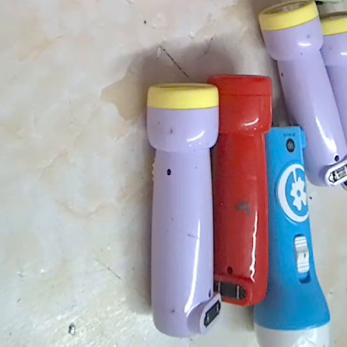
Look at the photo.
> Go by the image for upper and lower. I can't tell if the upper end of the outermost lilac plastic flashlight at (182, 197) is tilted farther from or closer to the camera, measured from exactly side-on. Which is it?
closer
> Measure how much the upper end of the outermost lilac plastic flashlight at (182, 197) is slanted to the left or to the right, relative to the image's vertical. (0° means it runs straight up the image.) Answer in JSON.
{"direction": "left", "degrees": 1}
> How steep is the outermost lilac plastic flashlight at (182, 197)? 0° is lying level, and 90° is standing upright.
4°
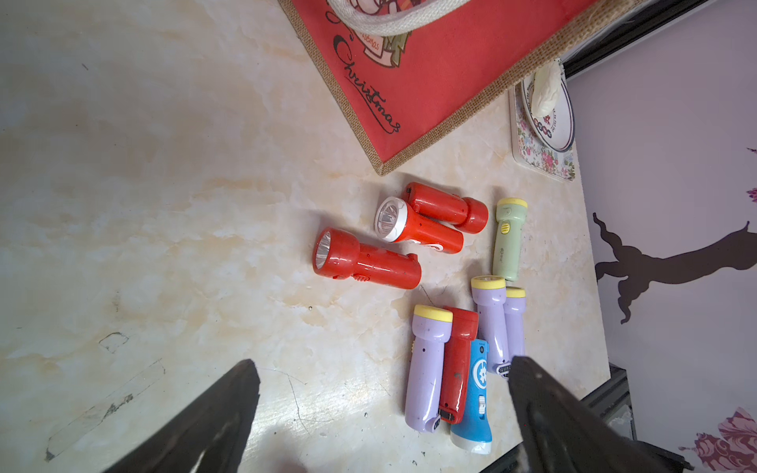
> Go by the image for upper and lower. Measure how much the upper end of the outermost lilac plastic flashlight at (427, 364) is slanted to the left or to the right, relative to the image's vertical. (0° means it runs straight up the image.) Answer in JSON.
{"direction": "right", "degrees": 7}
